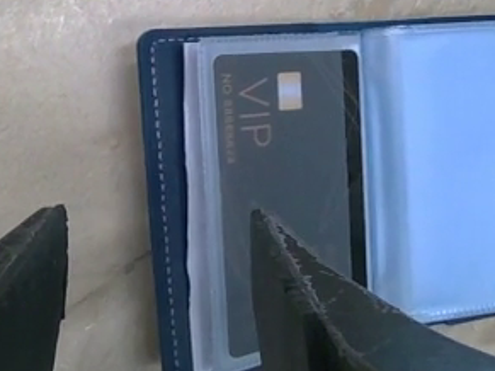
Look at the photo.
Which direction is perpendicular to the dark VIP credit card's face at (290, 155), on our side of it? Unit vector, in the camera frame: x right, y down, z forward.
[0.40, 0.11, -0.91]

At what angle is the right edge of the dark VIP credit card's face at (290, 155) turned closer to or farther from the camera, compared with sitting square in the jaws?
Farther from the camera by 18°.

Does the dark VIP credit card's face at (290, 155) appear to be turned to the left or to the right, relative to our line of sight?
To the right.

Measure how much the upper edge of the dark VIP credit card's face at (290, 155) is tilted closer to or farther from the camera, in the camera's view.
Closer to the camera by 4°.

